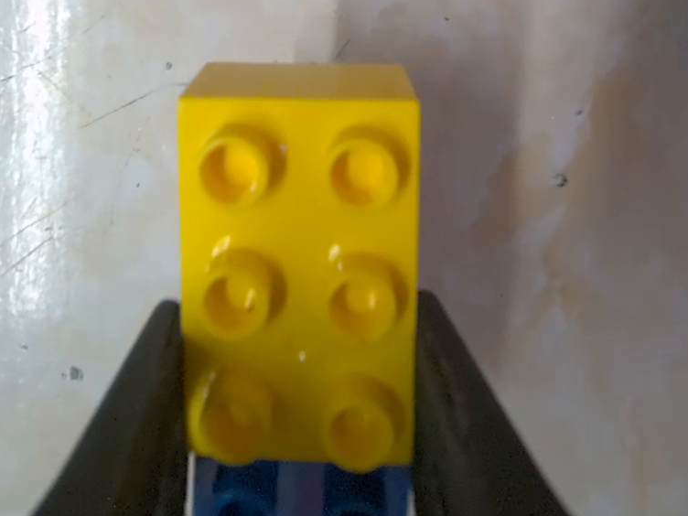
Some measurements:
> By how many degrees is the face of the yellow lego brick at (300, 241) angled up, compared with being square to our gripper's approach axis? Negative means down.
25
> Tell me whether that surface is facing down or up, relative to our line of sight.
down
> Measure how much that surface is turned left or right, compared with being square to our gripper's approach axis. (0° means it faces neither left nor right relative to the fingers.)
2° left
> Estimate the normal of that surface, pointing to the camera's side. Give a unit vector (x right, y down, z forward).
x=0.02, y=0.40, z=-0.92
